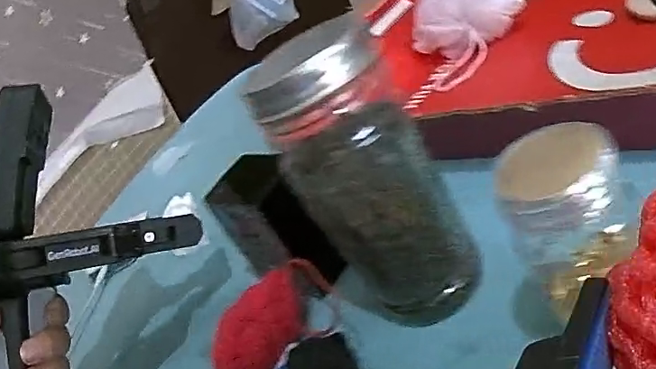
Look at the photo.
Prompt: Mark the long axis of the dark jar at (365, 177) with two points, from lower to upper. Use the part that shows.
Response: (453, 306) and (291, 40)

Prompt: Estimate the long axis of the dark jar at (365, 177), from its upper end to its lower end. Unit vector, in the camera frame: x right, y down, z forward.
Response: (0.52, 0.74, 0.43)

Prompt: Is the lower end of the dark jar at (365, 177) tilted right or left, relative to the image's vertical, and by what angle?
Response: 31° right

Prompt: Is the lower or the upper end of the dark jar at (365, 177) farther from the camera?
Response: lower

